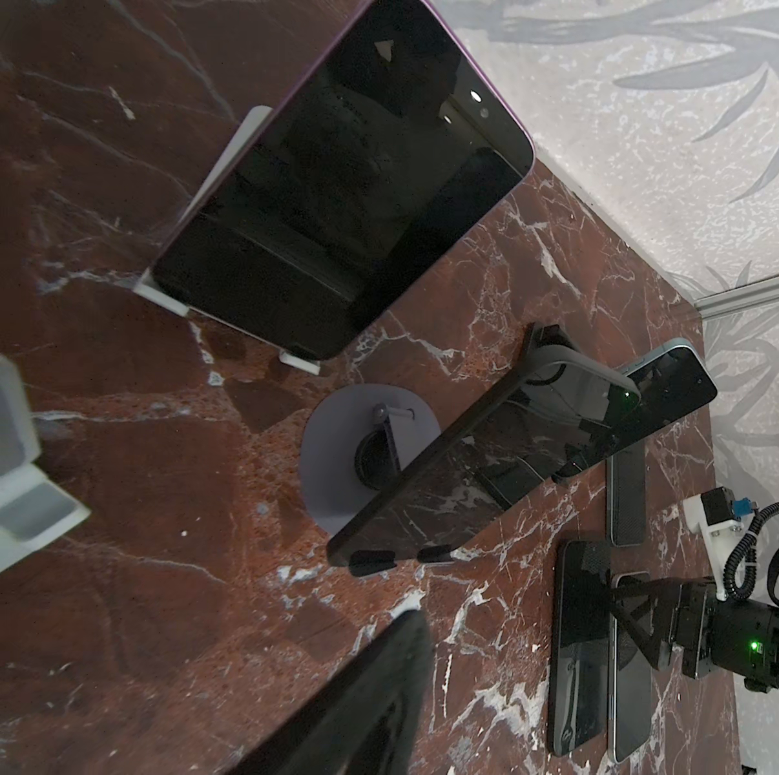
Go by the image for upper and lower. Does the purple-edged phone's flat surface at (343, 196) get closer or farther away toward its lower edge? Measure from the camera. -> farther away
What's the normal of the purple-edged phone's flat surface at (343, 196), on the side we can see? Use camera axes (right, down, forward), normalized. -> (0.00, 0.72, -0.69)
